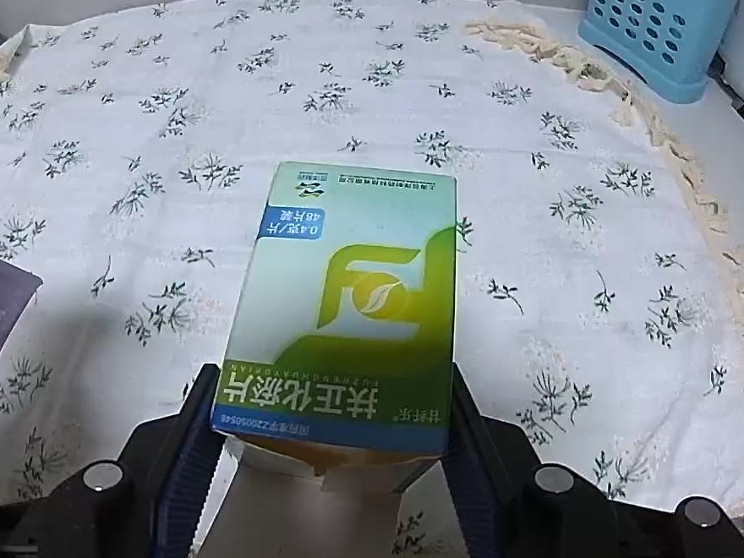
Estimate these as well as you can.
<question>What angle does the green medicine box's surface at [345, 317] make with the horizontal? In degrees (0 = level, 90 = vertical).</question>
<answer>4°.</answer>
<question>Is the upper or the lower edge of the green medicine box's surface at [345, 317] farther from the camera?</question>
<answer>The upper edge.</answer>
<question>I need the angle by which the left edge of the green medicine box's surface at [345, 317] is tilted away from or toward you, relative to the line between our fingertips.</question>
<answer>Away from me by 5°.</answer>
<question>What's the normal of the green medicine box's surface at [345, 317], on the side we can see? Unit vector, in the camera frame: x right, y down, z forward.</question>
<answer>(-0.01, -0.52, -0.85)</answer>
